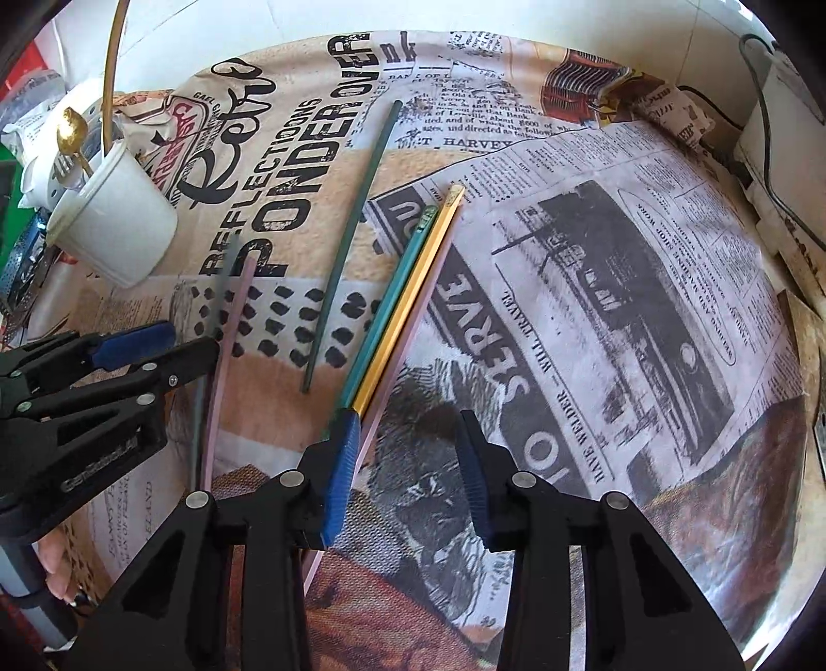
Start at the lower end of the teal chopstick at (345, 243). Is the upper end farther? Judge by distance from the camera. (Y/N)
Y
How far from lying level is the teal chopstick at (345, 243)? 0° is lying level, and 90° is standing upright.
0 deg
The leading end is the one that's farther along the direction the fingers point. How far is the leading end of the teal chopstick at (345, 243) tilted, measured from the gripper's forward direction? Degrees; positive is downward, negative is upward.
-56
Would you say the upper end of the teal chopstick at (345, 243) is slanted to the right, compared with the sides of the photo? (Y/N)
Y
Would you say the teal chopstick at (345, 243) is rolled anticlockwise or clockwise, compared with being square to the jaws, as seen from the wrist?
clockwise
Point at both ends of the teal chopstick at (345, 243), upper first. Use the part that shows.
(399, 100) and (304, 393)
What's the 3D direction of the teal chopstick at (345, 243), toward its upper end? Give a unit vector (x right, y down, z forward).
(0.16, -0.93, 0.34)
